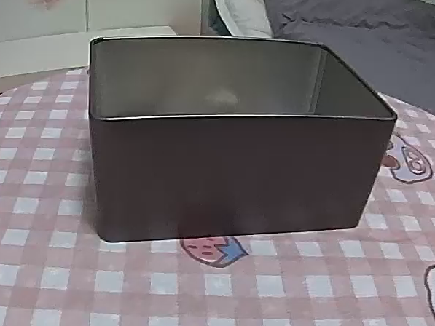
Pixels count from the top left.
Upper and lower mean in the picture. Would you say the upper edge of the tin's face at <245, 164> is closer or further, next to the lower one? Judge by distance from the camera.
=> Closer.
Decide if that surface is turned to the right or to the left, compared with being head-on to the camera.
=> Right.
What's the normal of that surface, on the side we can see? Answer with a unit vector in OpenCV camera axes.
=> x=0.22, y=0.57, z=-0.79
